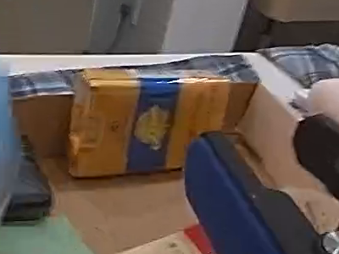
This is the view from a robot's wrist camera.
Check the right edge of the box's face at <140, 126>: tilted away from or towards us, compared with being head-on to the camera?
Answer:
Away from us
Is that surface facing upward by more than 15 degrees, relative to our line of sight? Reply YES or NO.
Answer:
NO
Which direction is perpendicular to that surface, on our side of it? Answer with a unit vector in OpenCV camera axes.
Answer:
(0.45, 0.40, -0.80)
